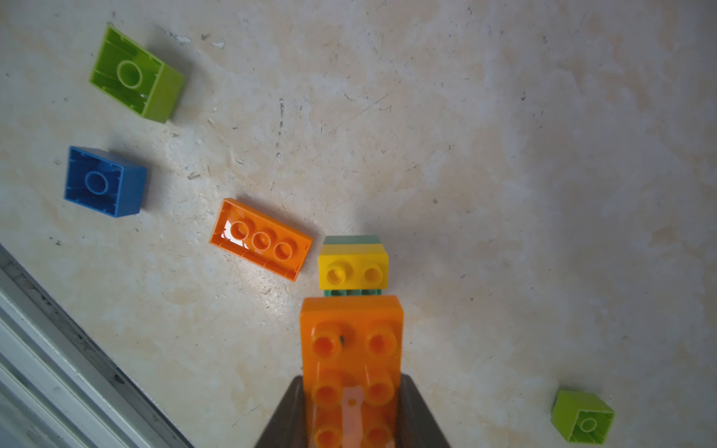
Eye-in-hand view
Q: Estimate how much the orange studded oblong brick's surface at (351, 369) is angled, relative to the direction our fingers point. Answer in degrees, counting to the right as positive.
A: 4
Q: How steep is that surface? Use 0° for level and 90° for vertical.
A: 6°
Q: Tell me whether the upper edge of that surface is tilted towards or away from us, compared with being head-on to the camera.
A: towards
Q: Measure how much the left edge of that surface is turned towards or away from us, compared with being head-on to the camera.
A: towards by 3°
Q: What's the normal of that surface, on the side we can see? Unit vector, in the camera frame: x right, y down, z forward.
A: (0.07, 0.08, -0.99)
